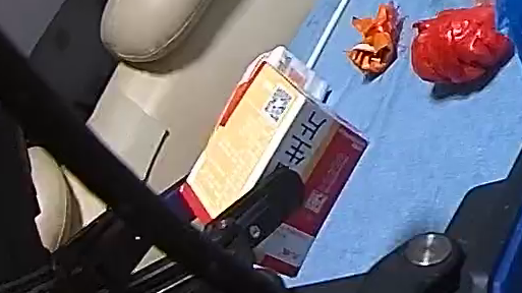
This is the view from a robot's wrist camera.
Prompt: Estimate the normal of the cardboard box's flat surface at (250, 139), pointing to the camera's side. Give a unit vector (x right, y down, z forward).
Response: (-0.68, -0.35, -0.64)

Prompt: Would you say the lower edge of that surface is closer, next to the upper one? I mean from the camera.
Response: Yes

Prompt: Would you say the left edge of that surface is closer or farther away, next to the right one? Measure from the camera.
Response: Farther away

